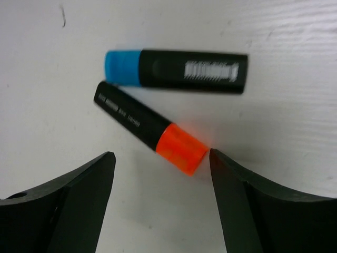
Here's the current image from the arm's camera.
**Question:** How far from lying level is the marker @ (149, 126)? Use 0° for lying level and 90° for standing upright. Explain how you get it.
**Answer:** Ends: left (95, 88); right (200, 163)
Axis, right to left (right, down, forward): (-0.78, -0.54, 0.31)
Up: (-0.44, 0.18, -0.88)
Result: 1 deg

